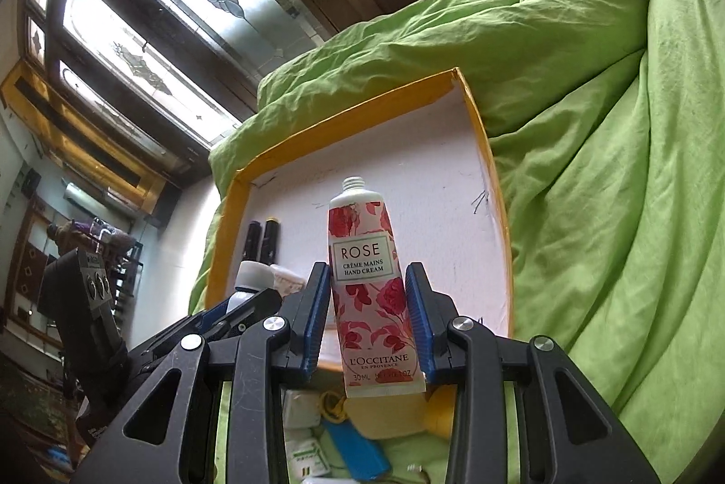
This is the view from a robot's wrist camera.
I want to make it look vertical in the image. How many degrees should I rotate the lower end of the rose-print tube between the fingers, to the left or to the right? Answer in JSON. {"turn": "left", "degrees": 8}
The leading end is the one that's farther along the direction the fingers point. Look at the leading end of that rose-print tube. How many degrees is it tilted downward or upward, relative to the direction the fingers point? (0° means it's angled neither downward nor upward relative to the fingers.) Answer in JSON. {"direction": "up", "degrees": 60}
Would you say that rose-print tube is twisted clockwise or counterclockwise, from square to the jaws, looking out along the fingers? CCW
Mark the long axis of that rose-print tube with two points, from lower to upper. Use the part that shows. <383, 399> and <352, 177>
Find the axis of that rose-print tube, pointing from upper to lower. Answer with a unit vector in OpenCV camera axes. (0.13, 0.98, -0.12)
